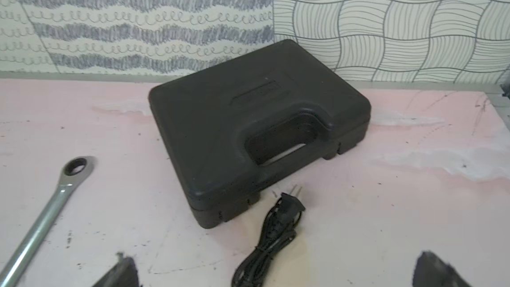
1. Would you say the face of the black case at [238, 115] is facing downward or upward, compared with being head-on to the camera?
Up.
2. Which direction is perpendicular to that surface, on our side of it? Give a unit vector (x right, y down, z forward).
[-0.07, -0.66, -0.75]
